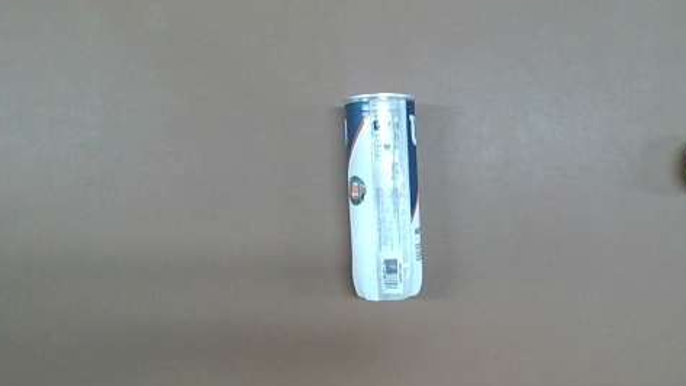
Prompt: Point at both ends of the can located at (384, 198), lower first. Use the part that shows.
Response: (391, 300) and (376, 94)

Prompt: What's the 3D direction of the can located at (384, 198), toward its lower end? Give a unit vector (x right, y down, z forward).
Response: x=0.07, y=1.00, z=-0.01

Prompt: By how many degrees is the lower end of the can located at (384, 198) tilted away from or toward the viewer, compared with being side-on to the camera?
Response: 0 deg

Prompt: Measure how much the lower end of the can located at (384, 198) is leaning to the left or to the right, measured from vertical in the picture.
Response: 4 deg right

